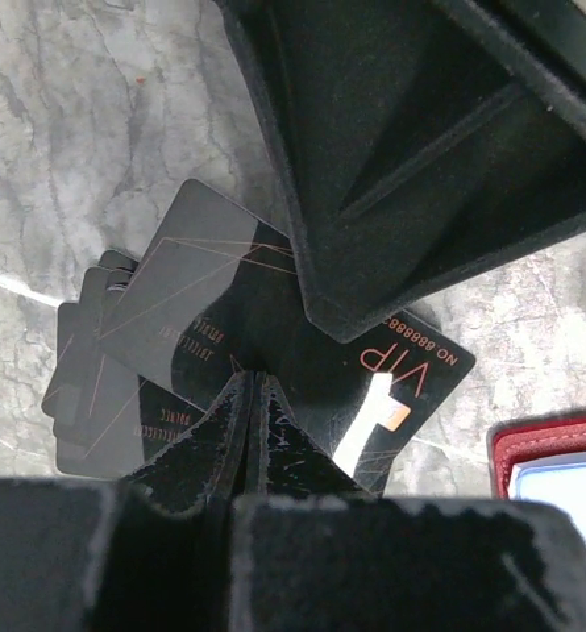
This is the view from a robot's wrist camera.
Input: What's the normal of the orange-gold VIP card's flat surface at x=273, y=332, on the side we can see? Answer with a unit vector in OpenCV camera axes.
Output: (0.00, 0.24, -0.97)
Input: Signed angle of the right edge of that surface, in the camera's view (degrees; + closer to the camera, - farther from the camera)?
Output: 2
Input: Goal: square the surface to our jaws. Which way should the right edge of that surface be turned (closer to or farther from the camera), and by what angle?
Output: Turn it farther from the camera by 1°
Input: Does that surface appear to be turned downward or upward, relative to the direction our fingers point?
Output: Upward
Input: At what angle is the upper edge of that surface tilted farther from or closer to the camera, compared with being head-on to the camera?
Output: Closer to the camera by 16°
